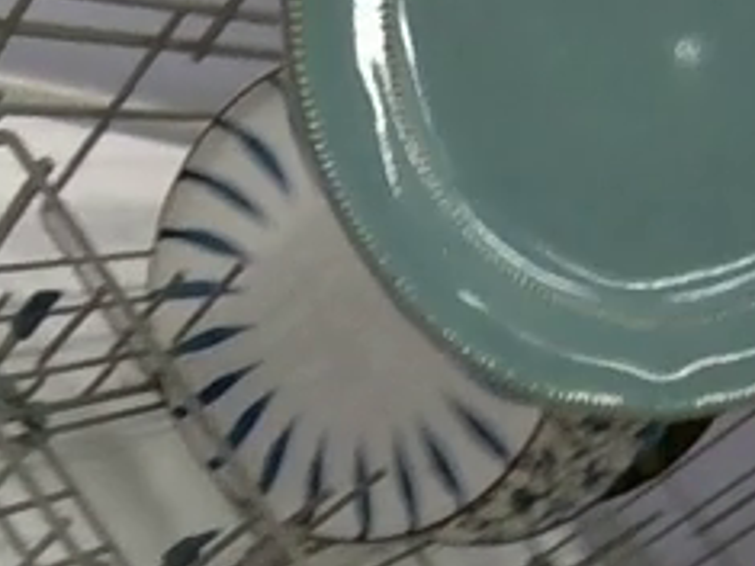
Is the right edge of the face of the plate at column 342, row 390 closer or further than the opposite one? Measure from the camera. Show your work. Normal (right, down, forward): (-0.41, -0.03, -0.91)
Result: closer
